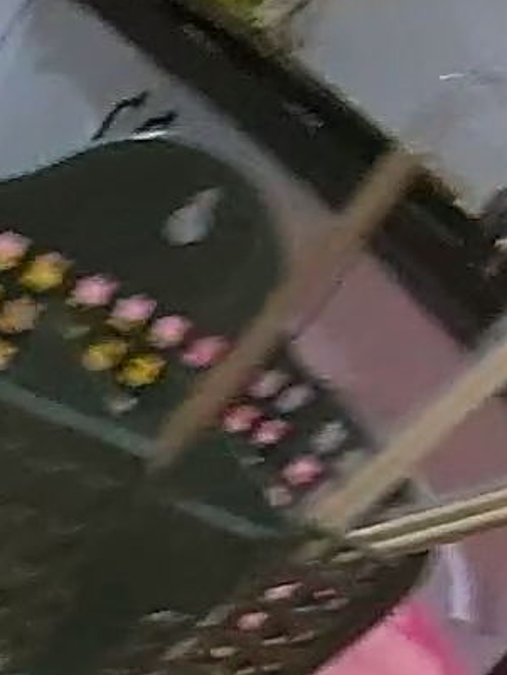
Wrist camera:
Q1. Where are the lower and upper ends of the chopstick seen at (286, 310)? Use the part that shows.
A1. (149, 467) and (416, 150)

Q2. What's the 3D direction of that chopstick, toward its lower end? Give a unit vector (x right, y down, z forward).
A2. x=-0.64, y=0.72, z=0.27

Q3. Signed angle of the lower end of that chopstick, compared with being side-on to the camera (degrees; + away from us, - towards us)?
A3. 14

